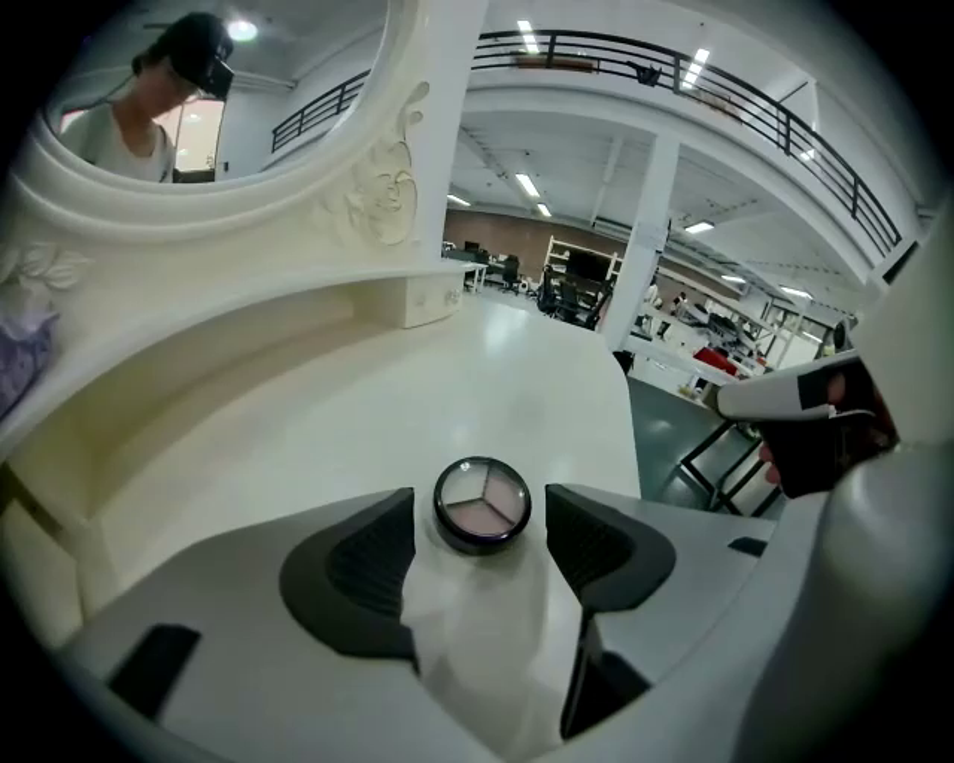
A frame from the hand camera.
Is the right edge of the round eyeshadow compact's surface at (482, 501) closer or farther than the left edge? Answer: Farther.
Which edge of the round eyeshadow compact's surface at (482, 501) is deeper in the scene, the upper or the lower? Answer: The upper edge.
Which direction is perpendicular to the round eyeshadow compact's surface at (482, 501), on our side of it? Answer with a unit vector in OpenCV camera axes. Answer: [0.14, -0.82, -0.56]
